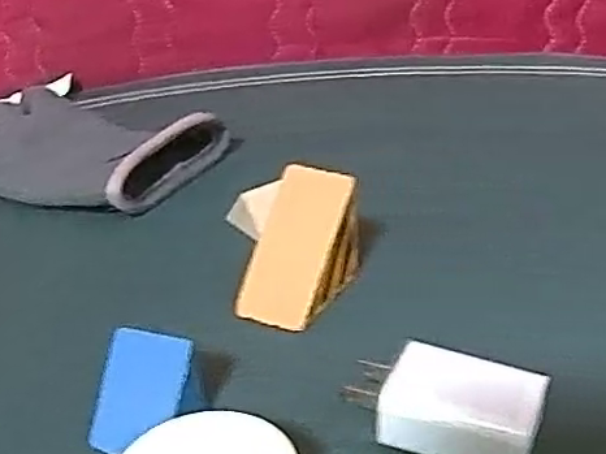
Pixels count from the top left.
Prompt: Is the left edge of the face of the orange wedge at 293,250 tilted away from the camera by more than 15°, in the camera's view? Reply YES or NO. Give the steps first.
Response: Normal (right, down, forward): (-0.39, -0.30, -0.87)
Result: YES

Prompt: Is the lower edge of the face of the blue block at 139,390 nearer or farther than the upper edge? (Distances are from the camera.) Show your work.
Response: Normal (right, down, forward): (-0.38, -0.32, -0.87)
Result: Nearer.

